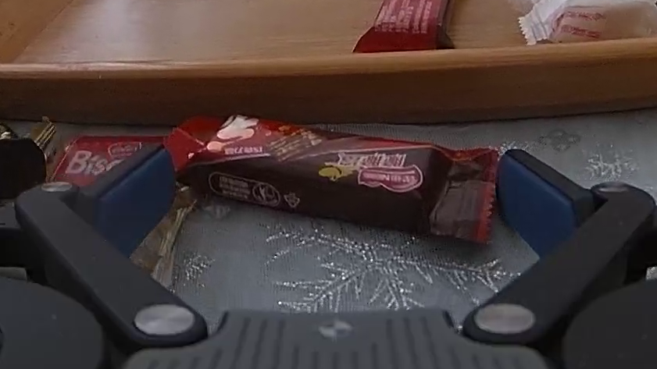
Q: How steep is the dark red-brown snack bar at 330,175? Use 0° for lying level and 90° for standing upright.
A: 1°
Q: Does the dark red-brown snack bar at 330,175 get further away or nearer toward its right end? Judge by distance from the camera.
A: nearer
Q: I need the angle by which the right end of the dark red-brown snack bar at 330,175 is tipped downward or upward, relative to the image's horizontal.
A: down by 10°
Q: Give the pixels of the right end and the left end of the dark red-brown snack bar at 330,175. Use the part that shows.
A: 495,200 and 166,141
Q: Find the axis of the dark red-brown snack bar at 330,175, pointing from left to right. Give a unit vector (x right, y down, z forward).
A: x=0.93, y=0.17, z=-0.32
